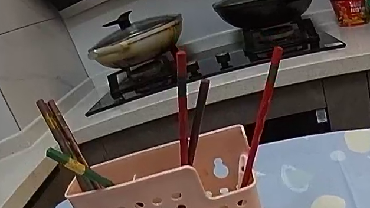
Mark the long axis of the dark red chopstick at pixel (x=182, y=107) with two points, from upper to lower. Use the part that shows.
(x=180, y=50) and (x=184, y=165)

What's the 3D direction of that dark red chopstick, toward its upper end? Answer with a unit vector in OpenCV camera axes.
x=-0.03, y=-0.95, z=-0.32

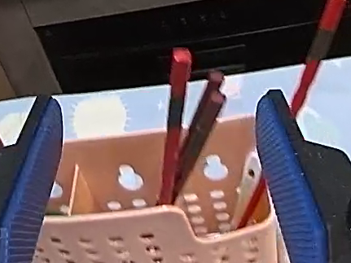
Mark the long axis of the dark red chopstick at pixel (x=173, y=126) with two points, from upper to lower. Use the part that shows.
(x=182, y=48) and (x=164, y=204)

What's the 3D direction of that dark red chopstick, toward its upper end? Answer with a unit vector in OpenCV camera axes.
x=0.08, y=-0.69, z=-0.72

